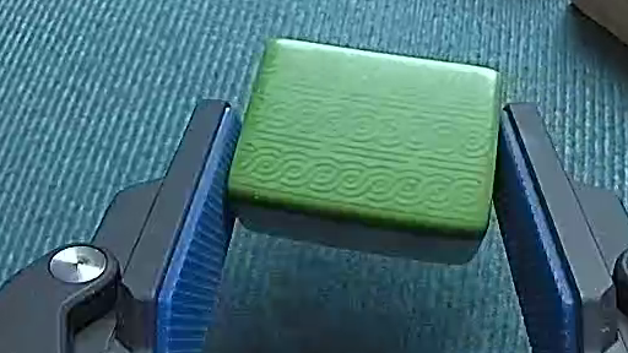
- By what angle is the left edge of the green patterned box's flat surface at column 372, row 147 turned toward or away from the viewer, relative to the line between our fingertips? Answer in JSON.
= {"direction": "none", "degrees": 0}
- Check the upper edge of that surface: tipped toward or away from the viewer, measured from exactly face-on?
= Away.
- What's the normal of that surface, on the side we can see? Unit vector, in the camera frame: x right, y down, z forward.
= [-0.03, -0.40, -0.92]
